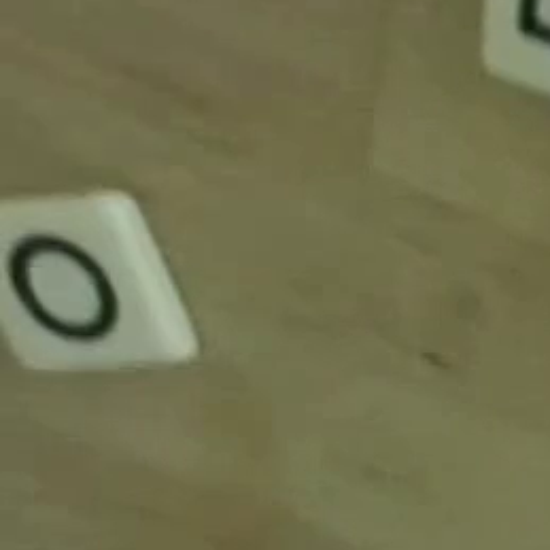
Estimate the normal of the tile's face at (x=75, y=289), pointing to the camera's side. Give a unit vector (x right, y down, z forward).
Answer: [-0.48, 0.23, -0.84]
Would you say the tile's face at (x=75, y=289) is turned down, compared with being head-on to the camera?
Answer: yes
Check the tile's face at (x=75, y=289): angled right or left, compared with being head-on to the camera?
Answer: left
